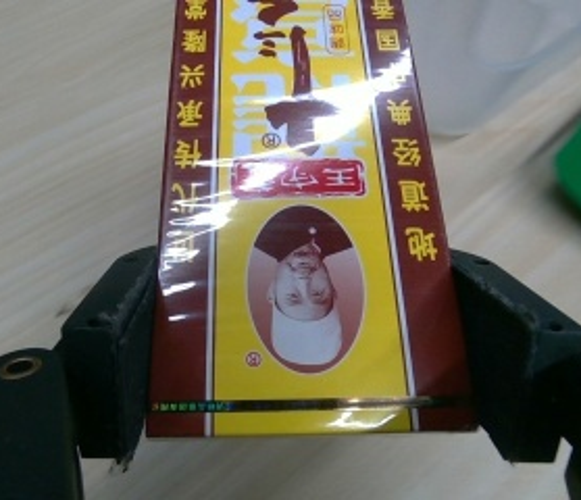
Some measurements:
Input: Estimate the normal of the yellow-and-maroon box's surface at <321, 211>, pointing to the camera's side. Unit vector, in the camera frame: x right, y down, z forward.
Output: (0.08, -0.36, -0.93)
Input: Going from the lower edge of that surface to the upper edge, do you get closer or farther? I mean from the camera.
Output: farther
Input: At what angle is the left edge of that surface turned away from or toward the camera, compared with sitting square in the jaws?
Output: toward by 1°
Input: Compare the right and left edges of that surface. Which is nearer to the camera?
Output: left
